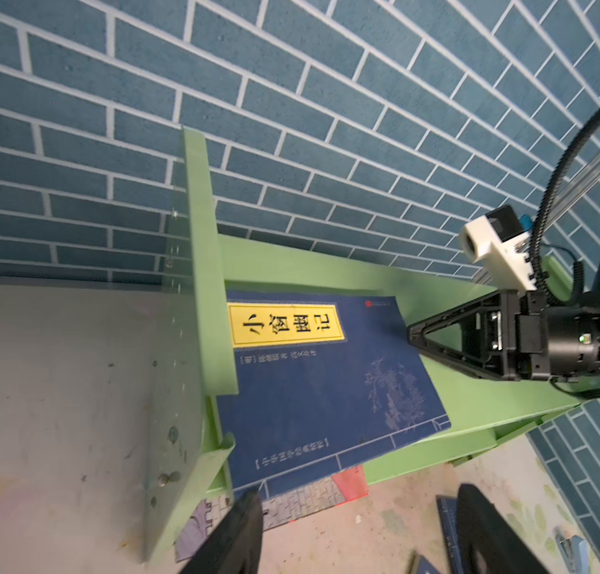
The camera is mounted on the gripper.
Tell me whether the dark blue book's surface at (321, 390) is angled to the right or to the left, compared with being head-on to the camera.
To the right
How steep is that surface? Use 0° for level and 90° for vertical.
4 deg
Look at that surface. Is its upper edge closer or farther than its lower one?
Farther
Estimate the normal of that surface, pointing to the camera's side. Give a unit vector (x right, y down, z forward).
[0.40, -0.59, -0.70]
